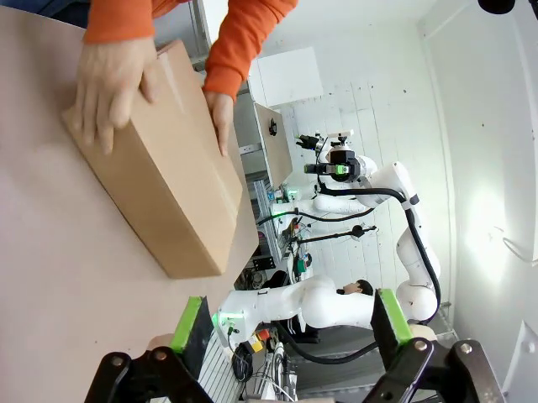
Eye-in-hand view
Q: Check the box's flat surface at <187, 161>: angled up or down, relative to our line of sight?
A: up
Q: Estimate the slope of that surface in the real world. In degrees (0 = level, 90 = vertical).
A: 1 degree
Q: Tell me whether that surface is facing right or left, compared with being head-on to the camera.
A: right
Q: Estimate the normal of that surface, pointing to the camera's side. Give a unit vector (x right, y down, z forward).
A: [0.96, -0.17, -0.24]
